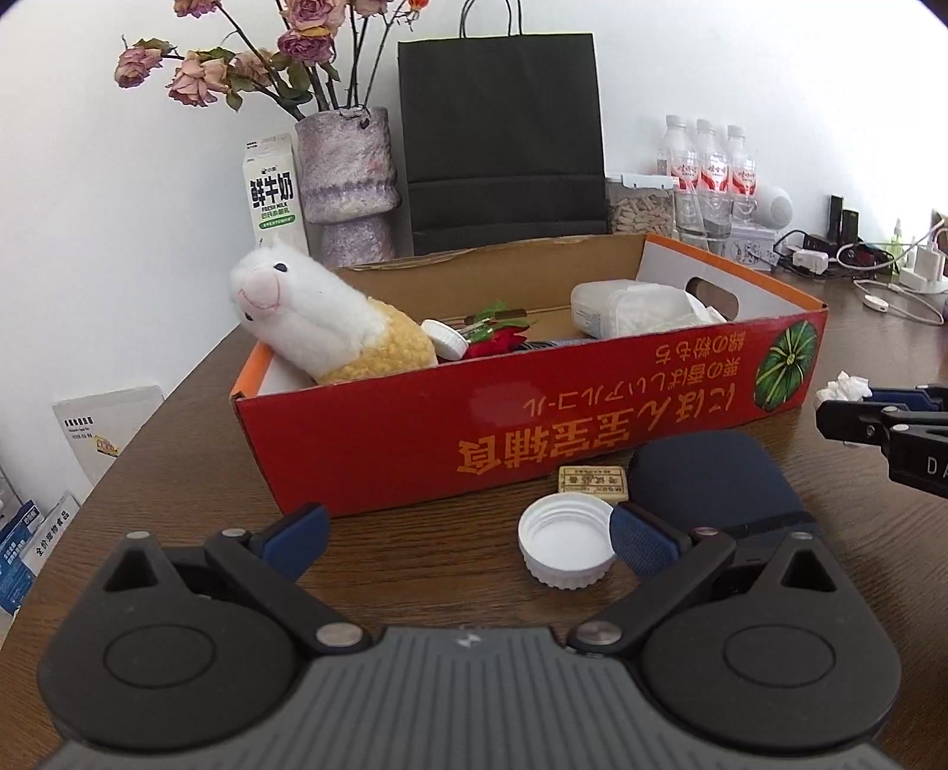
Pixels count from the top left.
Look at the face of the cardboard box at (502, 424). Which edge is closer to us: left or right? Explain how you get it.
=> Normal (right, down, forward): (0.21, 0.50, -0.84)
Result: left
